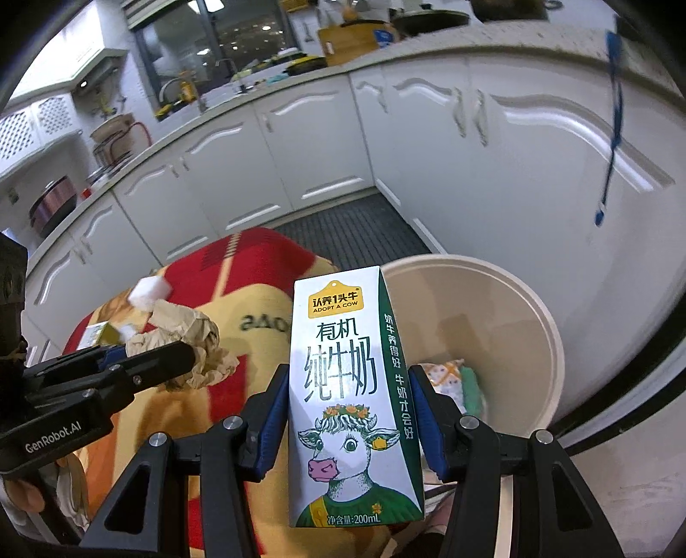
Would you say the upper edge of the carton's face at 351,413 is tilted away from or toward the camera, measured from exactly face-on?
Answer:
Away
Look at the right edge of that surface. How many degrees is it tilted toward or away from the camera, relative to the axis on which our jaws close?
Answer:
12° toward
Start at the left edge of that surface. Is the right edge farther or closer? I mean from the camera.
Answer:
Closer
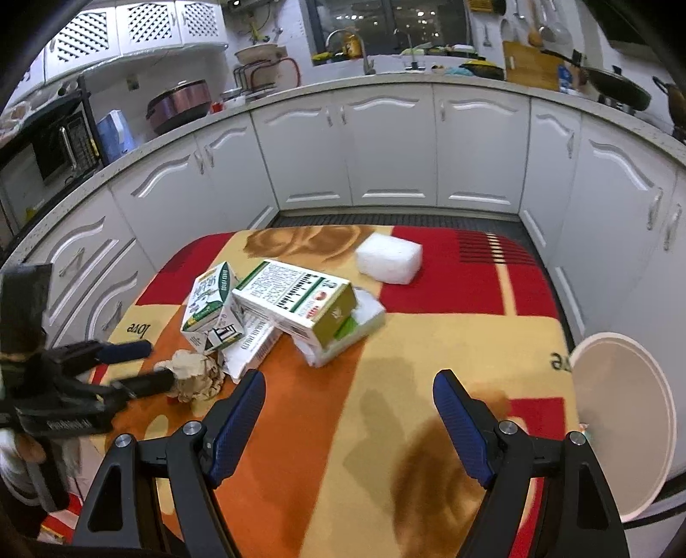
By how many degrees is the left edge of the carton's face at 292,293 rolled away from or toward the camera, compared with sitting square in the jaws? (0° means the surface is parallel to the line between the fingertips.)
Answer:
14° away
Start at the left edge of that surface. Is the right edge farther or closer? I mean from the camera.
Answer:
Closer
